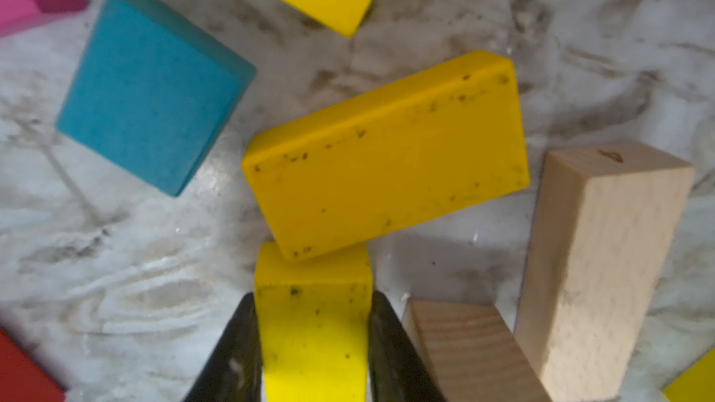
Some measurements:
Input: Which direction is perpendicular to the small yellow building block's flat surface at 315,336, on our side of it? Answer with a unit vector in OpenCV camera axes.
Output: [0.10, 0.50, -0.86]
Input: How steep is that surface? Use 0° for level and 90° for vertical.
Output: 3 deg
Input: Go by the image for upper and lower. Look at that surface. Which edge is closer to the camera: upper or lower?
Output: upper
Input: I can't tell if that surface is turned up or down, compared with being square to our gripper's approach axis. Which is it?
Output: up
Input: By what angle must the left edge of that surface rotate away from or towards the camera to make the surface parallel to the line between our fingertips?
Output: turn it 1 deg towards the camera
